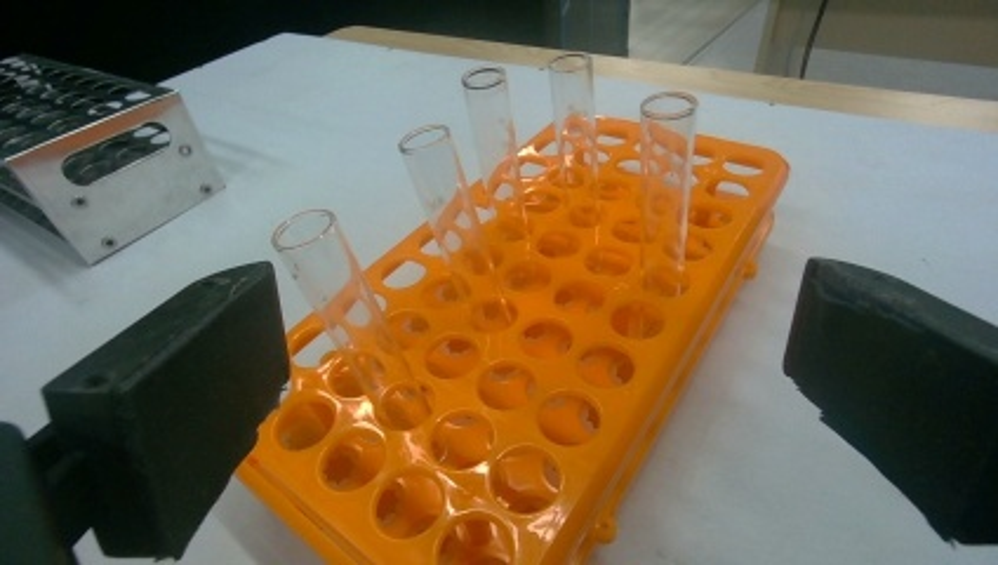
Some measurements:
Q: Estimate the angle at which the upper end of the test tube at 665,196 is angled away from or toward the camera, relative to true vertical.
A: toward the camera by 3 deg
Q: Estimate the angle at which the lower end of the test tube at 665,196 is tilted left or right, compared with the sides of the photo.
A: left by 3 deg
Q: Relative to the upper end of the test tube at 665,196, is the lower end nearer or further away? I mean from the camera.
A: further away
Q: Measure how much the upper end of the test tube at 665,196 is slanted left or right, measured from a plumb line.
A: left by 3 deg
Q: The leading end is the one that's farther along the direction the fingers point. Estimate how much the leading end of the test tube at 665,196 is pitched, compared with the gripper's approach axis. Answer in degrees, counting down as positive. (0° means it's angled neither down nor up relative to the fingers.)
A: 63
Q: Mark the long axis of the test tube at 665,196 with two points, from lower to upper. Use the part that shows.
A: 659,294 and 670,92
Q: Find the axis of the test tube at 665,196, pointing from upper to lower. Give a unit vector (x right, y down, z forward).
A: x=0.18, y=0.69, z=0.70
